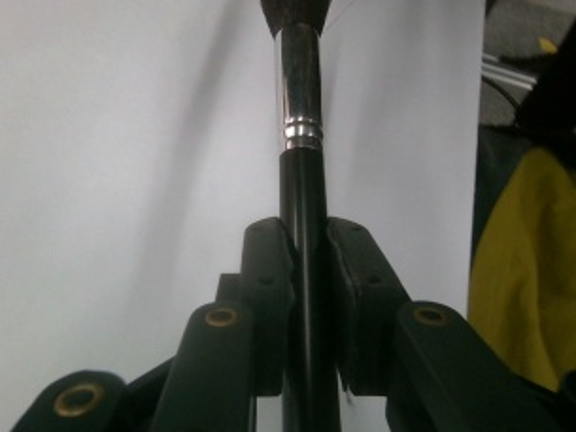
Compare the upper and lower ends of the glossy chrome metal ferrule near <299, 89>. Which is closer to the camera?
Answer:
the lower end
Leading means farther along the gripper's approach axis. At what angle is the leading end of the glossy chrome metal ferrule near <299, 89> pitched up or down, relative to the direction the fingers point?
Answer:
up by 59 deg
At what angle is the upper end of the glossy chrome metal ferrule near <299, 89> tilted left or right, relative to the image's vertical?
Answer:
left by 2 deg
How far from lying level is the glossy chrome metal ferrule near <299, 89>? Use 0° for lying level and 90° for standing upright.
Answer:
10 deg
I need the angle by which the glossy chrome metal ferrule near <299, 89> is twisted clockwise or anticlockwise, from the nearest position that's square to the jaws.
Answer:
anticlockwise by 1 deg
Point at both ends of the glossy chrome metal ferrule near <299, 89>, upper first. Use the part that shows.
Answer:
<297, 23> and <302, 149>
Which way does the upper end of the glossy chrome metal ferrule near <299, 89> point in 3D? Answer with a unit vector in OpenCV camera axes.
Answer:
x=-0.03, y=-0.97, z=0.24
